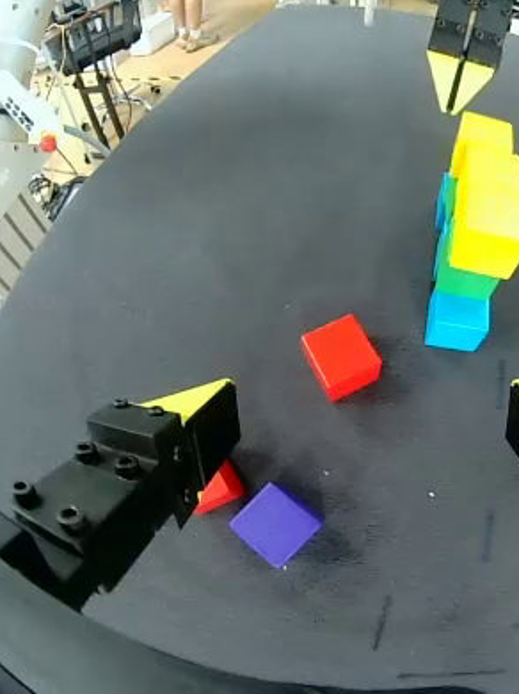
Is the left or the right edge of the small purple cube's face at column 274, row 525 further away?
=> left
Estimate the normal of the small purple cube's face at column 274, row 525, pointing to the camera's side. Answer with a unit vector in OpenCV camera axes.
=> [-0.23, -0.39, -0.89]
